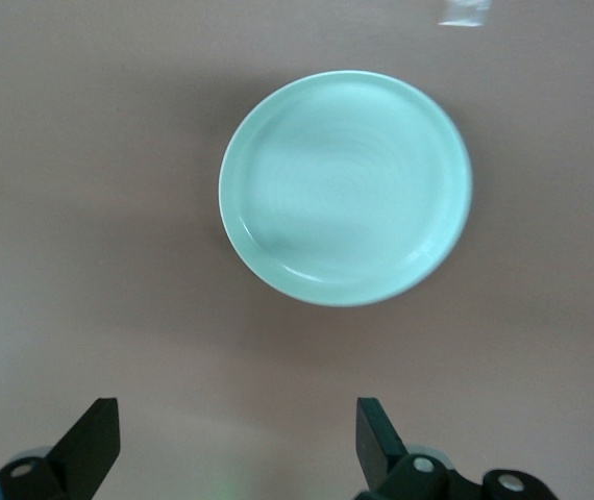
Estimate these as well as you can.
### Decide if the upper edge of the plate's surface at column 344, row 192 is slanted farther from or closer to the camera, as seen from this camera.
closer to the camera

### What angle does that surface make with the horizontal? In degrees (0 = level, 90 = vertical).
1 deg

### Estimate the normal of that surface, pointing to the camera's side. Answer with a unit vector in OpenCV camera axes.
x=-0.07, y=0.45, z=-0.89

